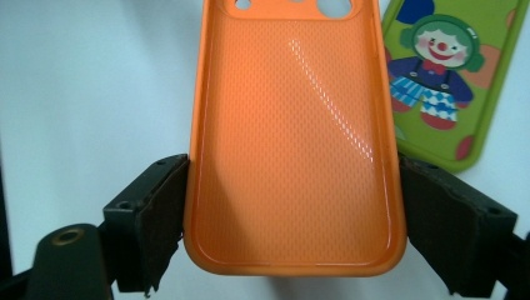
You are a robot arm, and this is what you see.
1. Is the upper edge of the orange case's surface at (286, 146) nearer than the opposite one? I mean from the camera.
no
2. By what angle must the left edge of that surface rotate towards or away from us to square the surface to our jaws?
turn it towards us by 1°
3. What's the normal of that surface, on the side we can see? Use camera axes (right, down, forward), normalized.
[0.00, -0.31, -0.95]
